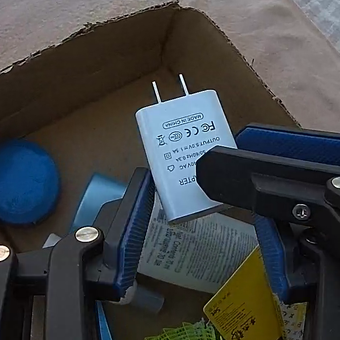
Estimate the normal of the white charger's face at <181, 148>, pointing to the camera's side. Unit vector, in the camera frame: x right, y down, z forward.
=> x=-0.04, y=-0.12, z=-0.99
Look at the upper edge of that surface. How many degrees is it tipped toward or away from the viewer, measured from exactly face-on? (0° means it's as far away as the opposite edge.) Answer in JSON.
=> {"direction": "away", "degrees": 11}
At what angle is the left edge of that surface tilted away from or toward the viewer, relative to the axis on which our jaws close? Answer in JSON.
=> {"direction": "toward", "degrees": 3}
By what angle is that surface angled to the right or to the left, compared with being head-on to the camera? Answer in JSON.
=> {"direction": "none", "degrees": 0}
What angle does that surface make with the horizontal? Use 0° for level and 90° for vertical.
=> 17 deg
